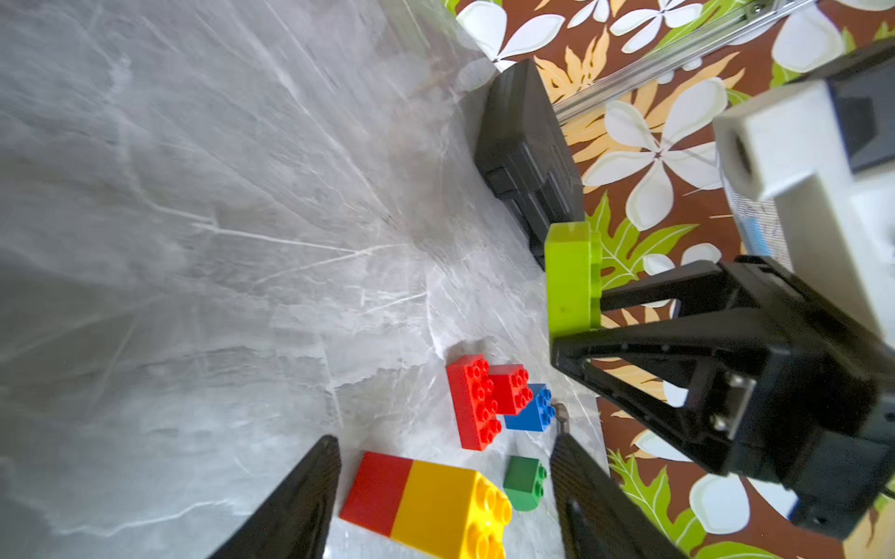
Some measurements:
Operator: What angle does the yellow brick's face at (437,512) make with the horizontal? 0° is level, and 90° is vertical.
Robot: 90 degrees
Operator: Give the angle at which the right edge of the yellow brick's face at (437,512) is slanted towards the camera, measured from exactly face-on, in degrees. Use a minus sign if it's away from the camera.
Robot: 35
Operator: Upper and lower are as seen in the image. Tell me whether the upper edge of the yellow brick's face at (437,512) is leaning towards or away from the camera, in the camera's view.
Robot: Away from the camera
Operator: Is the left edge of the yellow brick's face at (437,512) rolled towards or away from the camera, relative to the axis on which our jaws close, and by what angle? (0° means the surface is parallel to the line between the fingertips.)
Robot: Away from the camera by 32 degrees
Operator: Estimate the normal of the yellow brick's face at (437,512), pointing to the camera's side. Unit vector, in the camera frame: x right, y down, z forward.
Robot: (-0.54, -0.66, -0.53)
